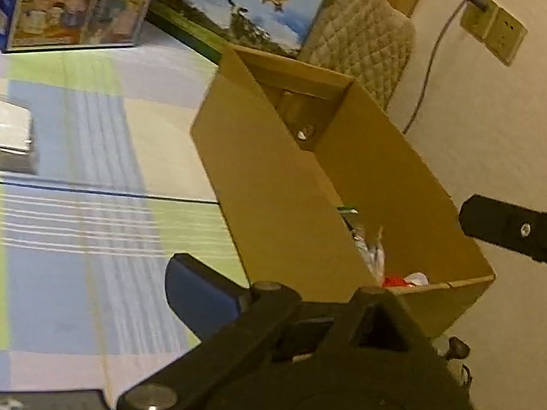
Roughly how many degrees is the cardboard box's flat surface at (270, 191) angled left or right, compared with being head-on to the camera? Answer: 54 degrees left
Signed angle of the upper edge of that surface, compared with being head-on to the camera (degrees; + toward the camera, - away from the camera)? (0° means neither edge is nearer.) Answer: -6
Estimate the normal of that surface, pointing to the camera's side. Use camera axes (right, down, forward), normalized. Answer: (-0.80, -0.05, -0.60)
